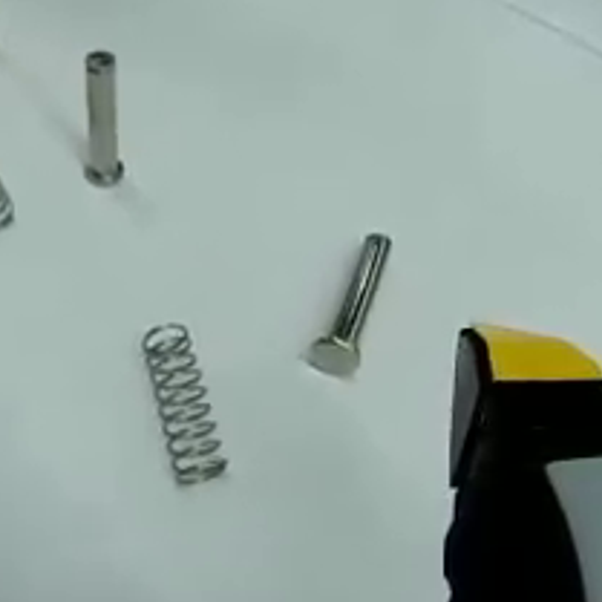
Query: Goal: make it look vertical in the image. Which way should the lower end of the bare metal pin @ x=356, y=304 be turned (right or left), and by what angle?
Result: turn it right by 21 degrees
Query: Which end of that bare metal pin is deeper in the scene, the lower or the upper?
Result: upper
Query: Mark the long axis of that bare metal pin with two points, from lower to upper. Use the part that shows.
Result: x=328, y=373 and x=381, y=234
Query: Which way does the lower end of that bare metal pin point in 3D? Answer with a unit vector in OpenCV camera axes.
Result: [-0.33, 0.72, -0.61]
